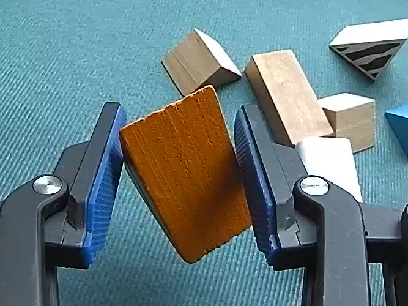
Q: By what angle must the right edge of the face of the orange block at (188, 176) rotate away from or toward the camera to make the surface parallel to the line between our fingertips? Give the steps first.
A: Normal (right, down, forward): x=0.38, y=0.39, z=-0.84
Line between the fingertips: x=1.00, y=-0.01, z=0.09
Result: turn it 18° toward the camera
